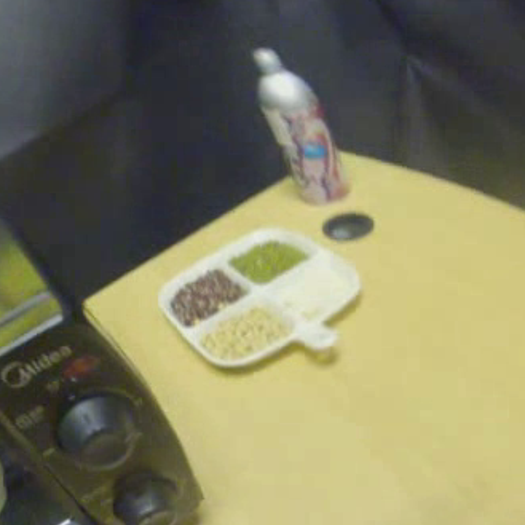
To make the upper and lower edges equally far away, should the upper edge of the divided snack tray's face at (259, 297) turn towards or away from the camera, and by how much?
Turn it 53° towards the camera.
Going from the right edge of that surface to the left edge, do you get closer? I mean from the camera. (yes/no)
No.
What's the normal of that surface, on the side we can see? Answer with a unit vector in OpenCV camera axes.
[-0.24, -0.81, -0.53]
